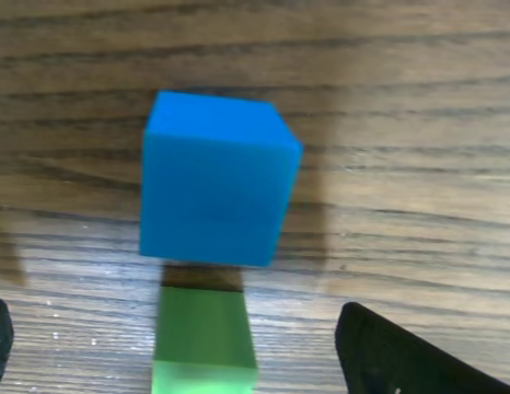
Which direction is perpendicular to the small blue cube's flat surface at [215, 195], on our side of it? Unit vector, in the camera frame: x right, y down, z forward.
(0.16, 0.46, -0.87)
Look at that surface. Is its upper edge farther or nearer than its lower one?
nearer
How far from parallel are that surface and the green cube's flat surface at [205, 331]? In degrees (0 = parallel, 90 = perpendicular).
88°
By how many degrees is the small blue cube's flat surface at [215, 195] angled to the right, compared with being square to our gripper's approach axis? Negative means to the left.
-1
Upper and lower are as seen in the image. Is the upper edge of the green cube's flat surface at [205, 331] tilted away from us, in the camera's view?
yes
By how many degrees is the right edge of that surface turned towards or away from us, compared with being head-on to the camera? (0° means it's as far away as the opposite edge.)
9° away from us
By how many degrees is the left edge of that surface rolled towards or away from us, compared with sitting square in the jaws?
3° towards us
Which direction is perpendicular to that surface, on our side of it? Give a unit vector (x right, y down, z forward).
(0.18, -0.87, -0.46)
